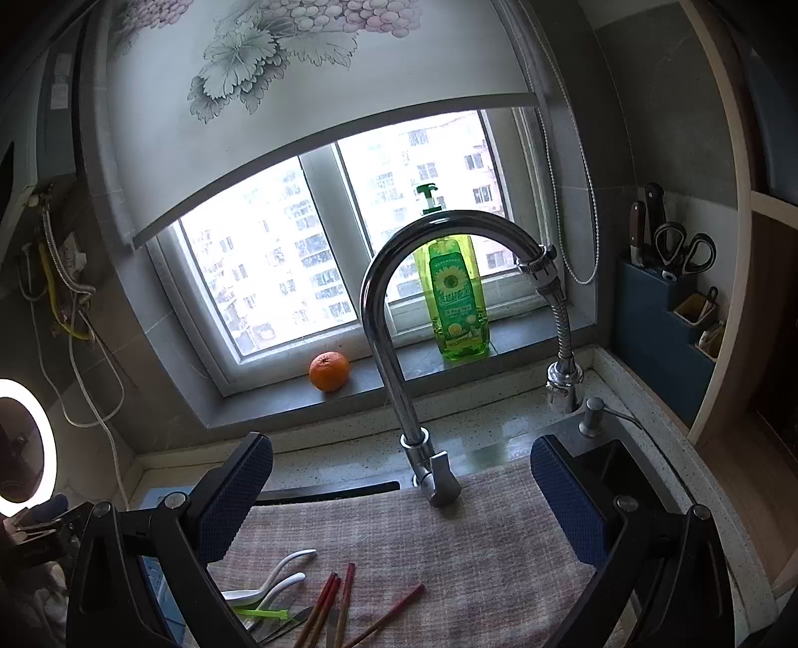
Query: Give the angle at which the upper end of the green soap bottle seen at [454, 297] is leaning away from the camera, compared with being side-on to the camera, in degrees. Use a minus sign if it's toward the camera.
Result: -22
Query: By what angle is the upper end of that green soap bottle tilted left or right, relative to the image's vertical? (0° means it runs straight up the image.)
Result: 13 degrees left
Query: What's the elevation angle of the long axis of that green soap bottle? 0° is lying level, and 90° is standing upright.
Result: 88 degrees
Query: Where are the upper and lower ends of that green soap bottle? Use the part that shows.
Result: [439, 238] and [466, 357]
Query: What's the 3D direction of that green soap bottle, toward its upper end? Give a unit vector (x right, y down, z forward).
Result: [-0.27, -0.88, -0.40]
